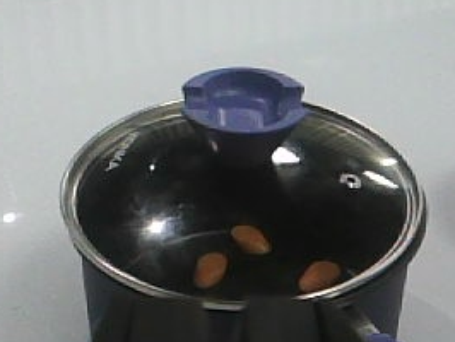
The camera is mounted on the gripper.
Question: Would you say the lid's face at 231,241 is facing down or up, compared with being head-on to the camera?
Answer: Up.

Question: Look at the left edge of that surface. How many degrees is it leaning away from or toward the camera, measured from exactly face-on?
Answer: Toward the camera by 2 degrees.

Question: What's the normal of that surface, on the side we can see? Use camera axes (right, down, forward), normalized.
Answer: [0.02, -0.73, -0.68]

